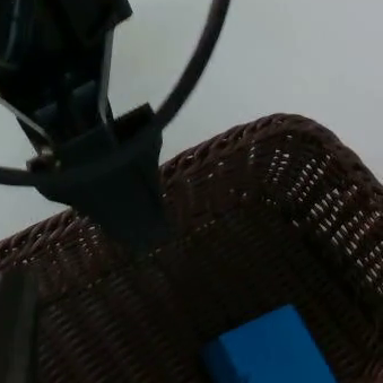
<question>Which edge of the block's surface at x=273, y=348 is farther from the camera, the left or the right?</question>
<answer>The right edge.</answer>
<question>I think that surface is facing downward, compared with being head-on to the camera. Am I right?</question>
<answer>No.</answer>
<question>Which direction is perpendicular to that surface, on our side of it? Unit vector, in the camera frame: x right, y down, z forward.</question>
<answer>[0.21, -0.38, -0.90]</answer>
